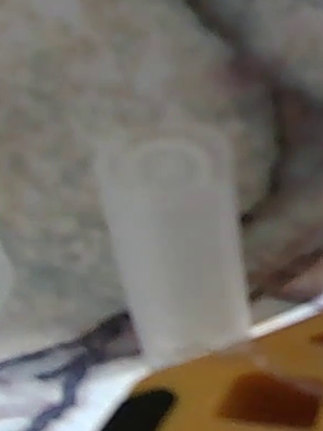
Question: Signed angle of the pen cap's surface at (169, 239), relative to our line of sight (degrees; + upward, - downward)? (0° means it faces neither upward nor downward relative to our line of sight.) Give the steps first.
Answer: Normal (right, down, forward): (0.17, 0.60, -0.78)
Result: -39

